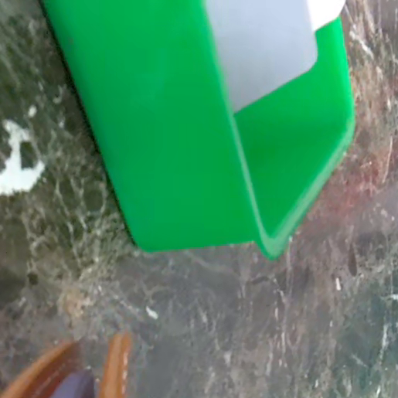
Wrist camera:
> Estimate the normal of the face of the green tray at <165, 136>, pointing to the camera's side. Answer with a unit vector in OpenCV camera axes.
(-0.53, 0.41, -0.74)
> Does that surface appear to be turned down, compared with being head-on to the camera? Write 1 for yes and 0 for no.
1
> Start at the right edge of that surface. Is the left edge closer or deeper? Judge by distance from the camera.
Deeper
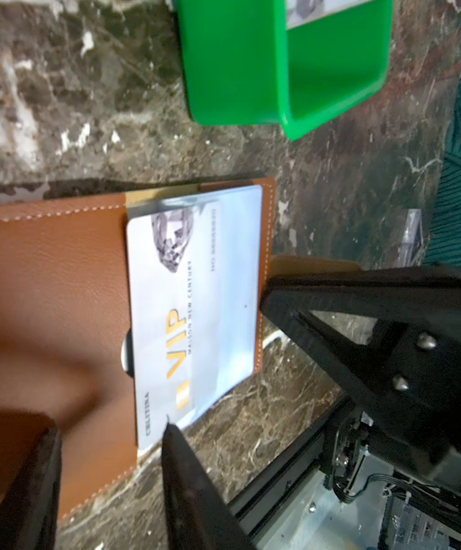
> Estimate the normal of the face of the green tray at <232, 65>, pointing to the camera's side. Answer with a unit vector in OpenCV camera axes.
(-0.72, 0.41, -0.56)
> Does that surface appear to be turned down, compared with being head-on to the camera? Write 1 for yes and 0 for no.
1
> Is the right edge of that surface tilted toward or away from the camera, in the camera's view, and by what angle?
45° toward the camera
